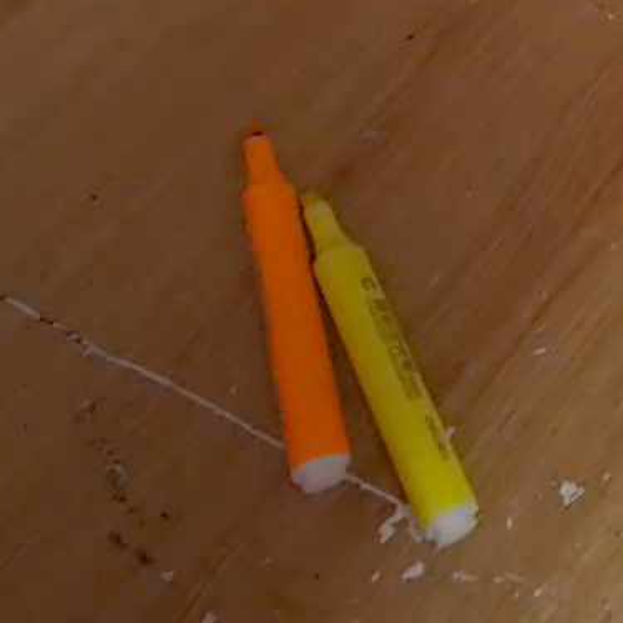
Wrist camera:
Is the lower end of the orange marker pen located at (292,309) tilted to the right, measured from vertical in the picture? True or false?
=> True.
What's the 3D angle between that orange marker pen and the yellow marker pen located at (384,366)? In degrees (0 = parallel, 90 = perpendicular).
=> 10°.
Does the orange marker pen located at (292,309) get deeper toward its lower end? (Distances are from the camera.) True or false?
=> False.
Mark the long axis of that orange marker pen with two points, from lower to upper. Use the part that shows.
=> (326,489) and (259,132)
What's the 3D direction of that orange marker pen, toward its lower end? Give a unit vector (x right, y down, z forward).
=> x=0.20, y=0.87, z=-0.45
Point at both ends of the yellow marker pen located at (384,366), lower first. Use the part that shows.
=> (460,539) and (307,193)
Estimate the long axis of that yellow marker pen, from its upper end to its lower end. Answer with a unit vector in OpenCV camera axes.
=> x=0.35, y=0.80, z=-0.49
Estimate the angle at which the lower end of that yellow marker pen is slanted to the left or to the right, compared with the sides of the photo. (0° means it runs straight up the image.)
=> 24° right.
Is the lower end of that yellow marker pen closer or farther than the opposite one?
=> Closer.
